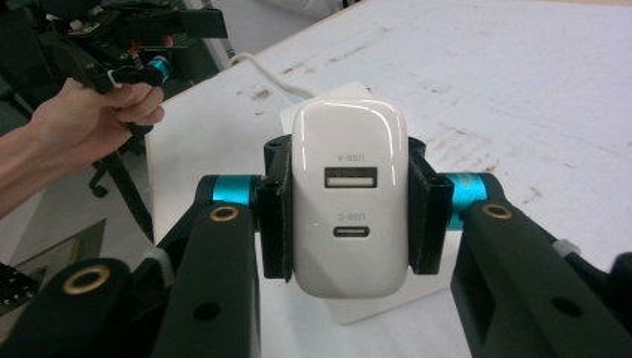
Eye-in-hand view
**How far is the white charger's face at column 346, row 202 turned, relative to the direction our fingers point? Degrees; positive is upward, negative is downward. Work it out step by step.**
Normal (right, down, forward): (-0.11, 0.06, -0.99)
Fingers: (-0.01, -0.31, 0.95)
Result: 14

